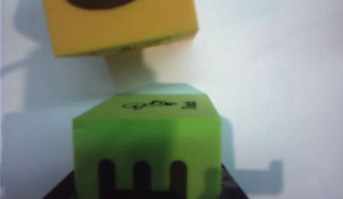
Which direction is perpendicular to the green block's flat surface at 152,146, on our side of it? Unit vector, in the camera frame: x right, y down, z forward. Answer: [-0.04, 0.19, -0.98]
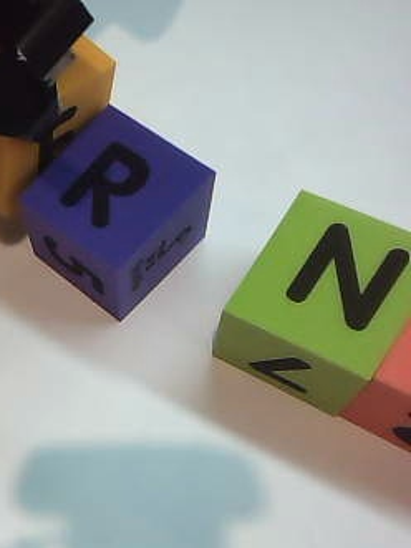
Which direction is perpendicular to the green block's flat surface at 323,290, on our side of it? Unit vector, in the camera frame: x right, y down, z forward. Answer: [0.05, -0.39, -0.92]
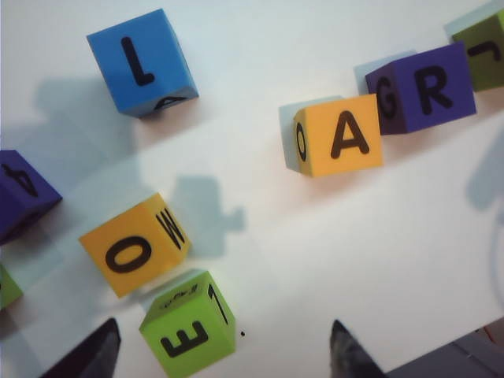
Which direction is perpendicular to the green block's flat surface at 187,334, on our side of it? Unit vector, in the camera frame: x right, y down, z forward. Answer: [0.06, 0.12, -0.99]
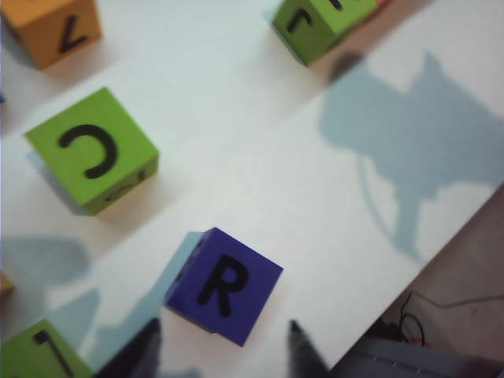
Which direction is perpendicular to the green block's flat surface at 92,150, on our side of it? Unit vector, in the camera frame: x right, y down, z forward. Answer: [0.26, -0.19, -0.95]
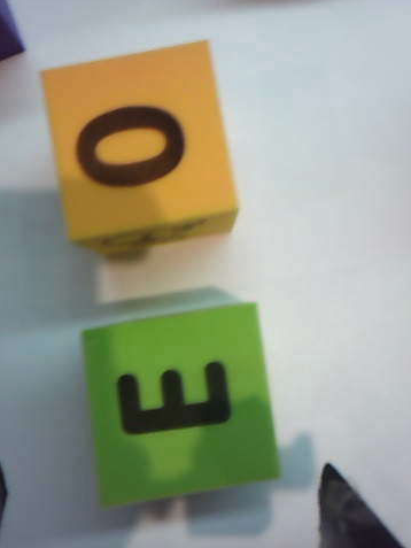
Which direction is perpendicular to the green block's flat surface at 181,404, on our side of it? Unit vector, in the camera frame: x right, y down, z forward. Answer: [-0.01, -0.05, -1.00]
